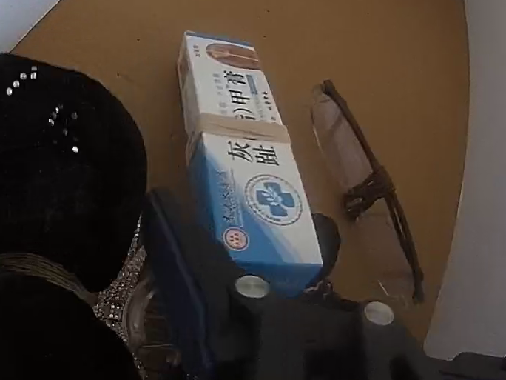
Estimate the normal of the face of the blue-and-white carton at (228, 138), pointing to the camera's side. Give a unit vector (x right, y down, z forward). (0.41, -0.58, -0.70)
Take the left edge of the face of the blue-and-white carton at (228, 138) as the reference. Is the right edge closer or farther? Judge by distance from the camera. Farther
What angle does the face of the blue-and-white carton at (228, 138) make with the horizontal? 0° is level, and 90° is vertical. 18°
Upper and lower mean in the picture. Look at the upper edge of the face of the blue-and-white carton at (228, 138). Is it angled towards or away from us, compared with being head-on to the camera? Away
